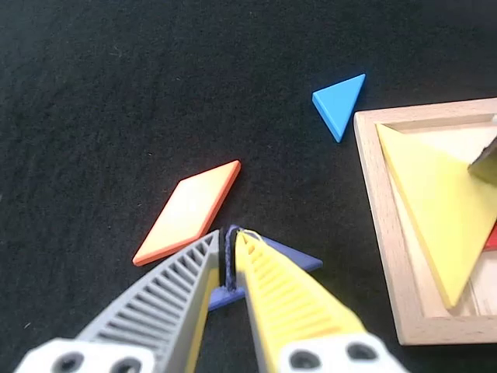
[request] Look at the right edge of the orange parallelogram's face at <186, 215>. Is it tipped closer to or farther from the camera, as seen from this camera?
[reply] closer to the camera
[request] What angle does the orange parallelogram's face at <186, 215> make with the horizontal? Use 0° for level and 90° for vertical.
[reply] 4°
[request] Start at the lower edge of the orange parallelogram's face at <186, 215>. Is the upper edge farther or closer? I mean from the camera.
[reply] farther
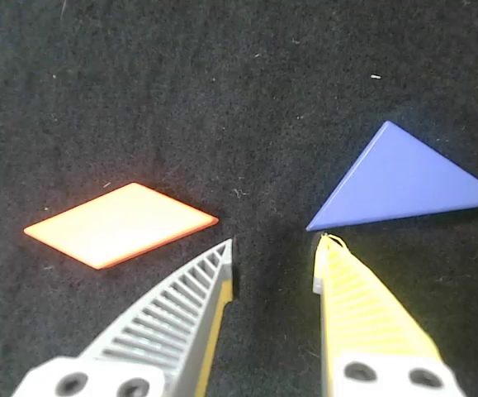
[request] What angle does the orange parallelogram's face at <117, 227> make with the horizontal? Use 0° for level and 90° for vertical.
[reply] 7°
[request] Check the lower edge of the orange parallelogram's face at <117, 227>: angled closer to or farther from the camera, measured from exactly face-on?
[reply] closer to the camera
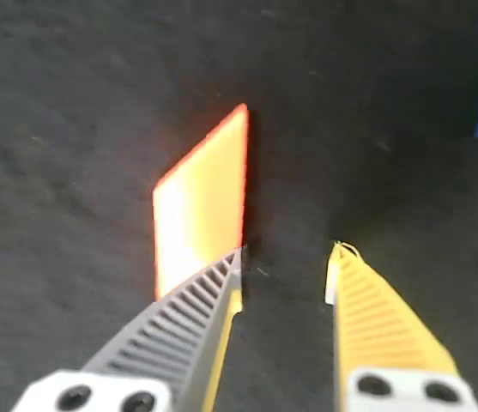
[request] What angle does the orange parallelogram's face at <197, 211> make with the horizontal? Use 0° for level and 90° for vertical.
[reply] 0°
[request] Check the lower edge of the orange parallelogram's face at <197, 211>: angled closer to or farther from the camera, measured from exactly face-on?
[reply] farther from the camera
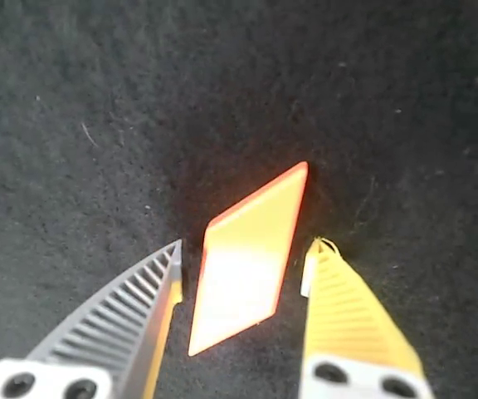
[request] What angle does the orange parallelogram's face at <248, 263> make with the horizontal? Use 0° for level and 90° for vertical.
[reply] 2°
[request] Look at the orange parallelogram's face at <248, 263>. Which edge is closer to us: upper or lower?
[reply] the upper edge
